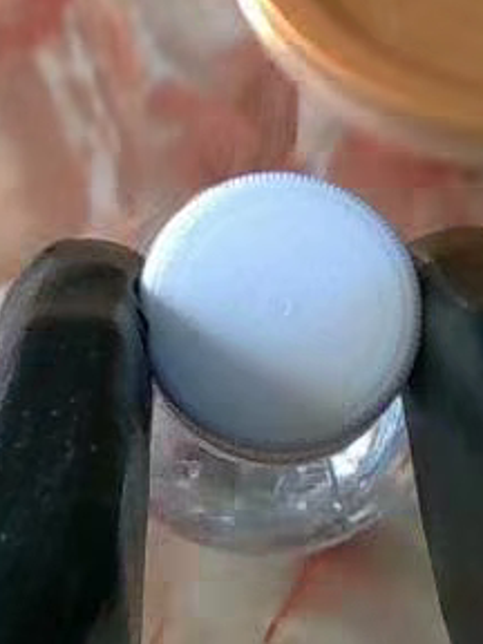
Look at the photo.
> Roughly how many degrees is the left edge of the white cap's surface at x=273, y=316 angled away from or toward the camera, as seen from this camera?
toward by 2 degrees
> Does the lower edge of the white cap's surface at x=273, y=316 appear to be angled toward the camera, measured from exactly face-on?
yes
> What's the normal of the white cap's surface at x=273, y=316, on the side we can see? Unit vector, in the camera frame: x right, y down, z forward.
(0.00, -0.21, -0.98)
